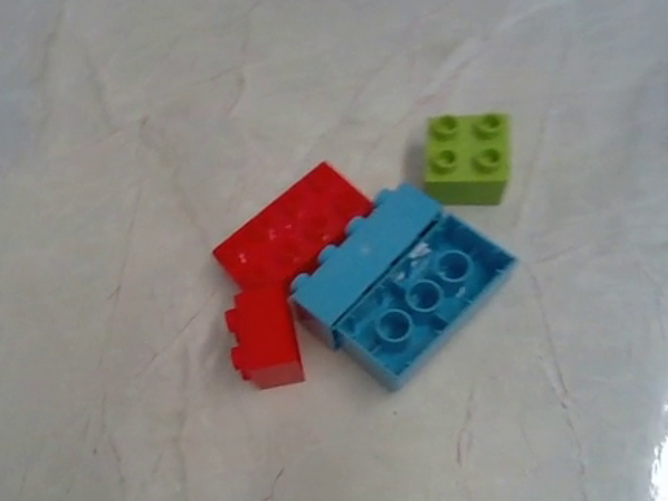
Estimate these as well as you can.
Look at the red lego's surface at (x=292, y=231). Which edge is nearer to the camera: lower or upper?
the lower edge
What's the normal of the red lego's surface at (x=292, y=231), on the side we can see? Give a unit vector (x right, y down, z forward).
(-0.07, -0.45, -0.89)
